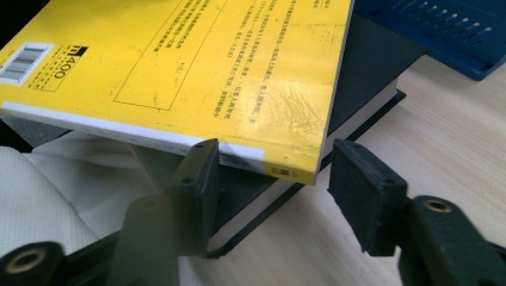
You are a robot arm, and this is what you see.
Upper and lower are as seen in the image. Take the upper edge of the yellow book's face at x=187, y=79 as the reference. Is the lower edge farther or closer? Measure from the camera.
closer
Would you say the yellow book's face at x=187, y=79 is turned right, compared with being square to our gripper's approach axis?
nope
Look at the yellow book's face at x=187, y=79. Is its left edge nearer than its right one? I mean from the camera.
nope
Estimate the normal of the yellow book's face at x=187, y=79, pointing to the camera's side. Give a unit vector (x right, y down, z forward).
[-0.18, -0.44, -0.88]
